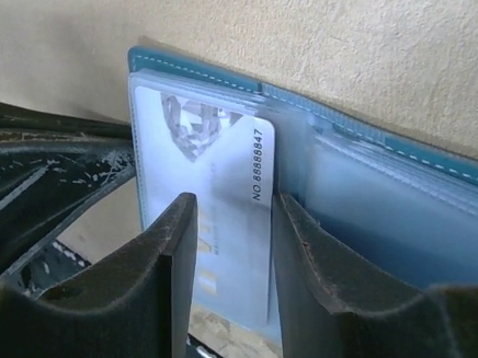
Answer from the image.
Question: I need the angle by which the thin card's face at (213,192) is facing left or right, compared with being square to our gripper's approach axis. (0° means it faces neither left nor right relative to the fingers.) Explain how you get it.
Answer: Normal (right, down, forward): [-0.53, 0.38, -0.75]
Fingers: [0.00, -0.81, 0.58]
Result: 35 deg left

